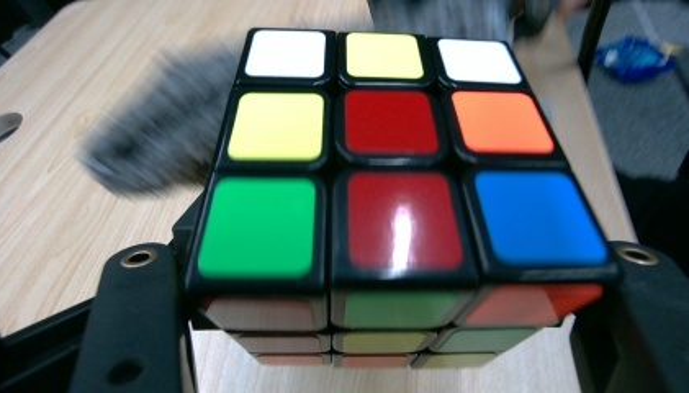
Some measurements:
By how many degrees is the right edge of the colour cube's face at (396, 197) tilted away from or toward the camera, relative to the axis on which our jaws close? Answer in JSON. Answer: {"direction": "none", "degrees": 0}
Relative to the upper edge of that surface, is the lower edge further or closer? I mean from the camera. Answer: closer
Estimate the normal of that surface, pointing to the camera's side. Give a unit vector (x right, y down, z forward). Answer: x=0.00, y=-0.52, z=-0.85
